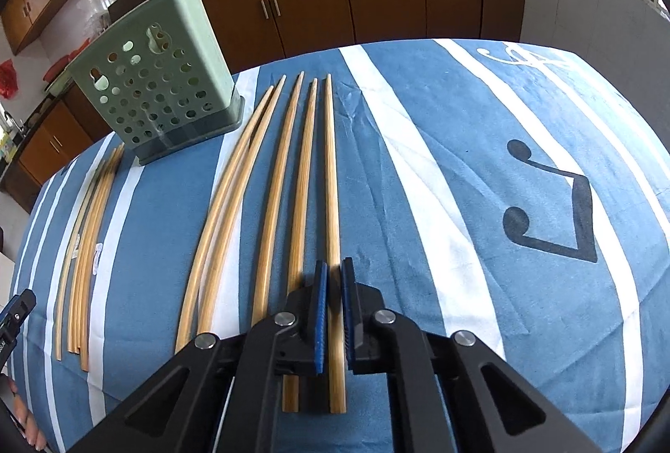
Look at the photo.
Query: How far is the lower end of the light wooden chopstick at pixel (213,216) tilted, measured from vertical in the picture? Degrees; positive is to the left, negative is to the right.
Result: 19
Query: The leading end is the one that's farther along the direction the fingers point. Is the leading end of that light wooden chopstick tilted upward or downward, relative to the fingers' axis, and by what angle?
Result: Up by 41°.
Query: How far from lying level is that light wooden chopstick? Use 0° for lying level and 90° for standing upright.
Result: 0°.
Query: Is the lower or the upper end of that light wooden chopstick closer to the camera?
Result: Lower.
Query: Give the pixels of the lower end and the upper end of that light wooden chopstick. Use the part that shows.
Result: (179,354) and (271,85)
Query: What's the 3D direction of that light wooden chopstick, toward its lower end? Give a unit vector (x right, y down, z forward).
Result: x=-0.08, y=0.88, z=-0.48
